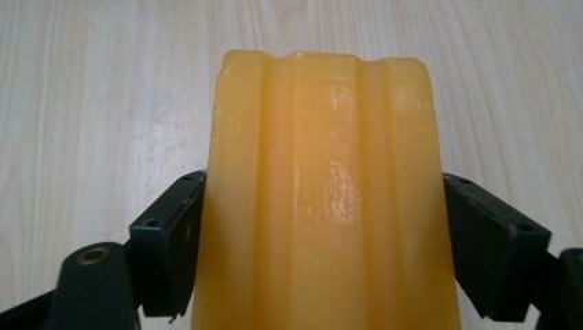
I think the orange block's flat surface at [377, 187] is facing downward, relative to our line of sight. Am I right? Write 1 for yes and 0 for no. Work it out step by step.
Normal (right, down, forward): [0.00, -0.24, -0.97]
Result: 0
